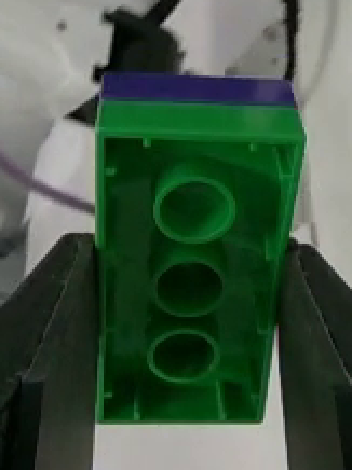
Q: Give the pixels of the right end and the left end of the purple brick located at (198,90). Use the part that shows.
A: (295,94) and (102,86)
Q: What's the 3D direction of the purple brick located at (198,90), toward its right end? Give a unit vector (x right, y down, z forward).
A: (1.00, 0.04, -0.01)
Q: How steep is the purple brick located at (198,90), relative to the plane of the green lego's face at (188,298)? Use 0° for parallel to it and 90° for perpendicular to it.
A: 3°
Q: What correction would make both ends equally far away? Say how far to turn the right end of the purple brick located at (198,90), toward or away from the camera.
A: turn it toward the camera by 1°
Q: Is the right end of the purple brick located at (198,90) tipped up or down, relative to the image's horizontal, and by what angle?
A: down by 2°
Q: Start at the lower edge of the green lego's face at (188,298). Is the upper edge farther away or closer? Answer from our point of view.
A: closer
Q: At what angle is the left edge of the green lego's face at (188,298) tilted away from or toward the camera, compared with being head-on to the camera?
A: toward the camera by 3°
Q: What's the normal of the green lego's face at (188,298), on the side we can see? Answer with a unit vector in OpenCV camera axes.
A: (0.03, 0.49, -0.87)
